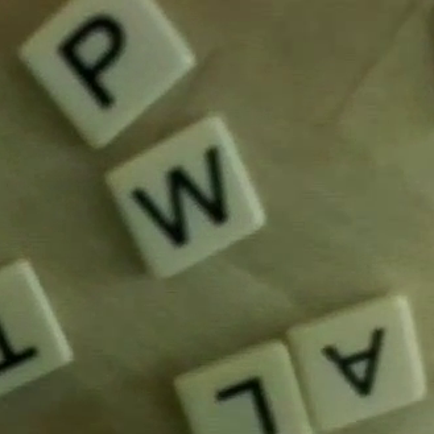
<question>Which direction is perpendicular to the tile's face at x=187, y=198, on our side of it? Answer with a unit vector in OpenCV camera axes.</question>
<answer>(0.22, 0.14, -0.97)</answer>
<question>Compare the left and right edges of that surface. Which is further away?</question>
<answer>Right.</answer>
